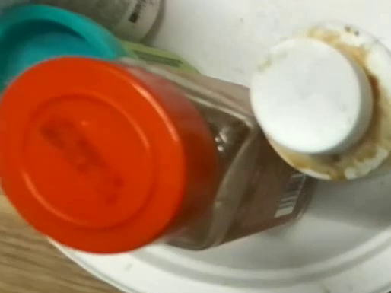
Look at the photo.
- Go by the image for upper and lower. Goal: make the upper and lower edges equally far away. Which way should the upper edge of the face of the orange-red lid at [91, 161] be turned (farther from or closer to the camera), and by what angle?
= turn it 5° farther from the camera
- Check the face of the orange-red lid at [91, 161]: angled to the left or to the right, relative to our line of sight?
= left
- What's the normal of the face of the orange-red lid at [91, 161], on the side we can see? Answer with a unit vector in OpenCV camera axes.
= [-0.43, 0.04, -0.90]
